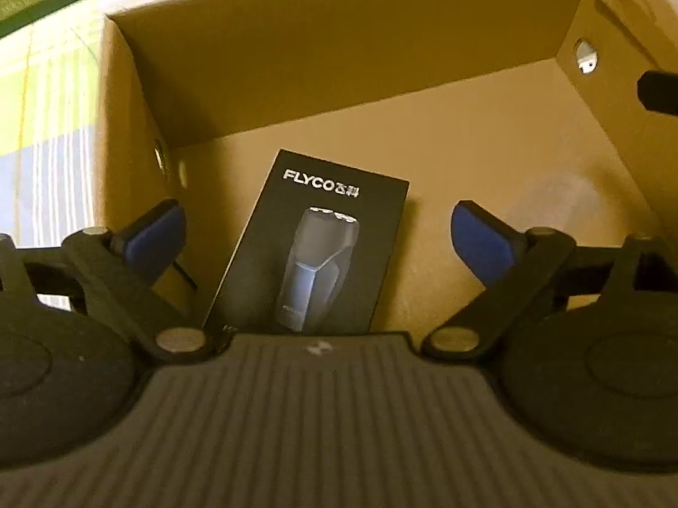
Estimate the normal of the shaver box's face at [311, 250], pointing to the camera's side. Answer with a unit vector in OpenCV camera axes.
(0.02, -0.31, -0.95)
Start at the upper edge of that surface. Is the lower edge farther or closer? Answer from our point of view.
closer
